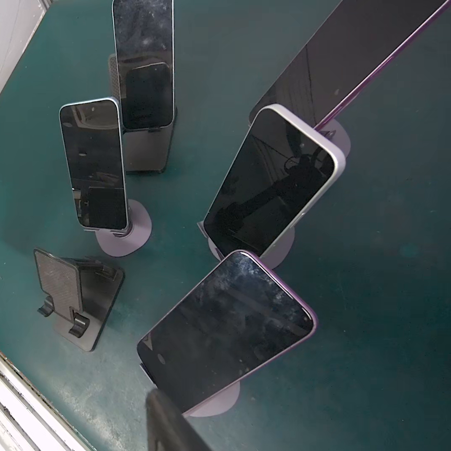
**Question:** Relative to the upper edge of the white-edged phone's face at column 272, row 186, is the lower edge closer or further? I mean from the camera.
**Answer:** further

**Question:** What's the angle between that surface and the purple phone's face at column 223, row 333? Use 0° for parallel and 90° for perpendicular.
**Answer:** 34°

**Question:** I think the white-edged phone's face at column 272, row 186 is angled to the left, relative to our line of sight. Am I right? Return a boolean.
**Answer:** true

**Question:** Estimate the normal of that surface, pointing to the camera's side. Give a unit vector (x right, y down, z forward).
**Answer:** [-0.75, 0.28, -0.60]

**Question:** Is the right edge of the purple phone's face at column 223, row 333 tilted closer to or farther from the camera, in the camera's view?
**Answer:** closer to the camera

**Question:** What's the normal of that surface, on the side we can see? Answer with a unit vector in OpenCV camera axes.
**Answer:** [-0.38, -0.05, -0.92]

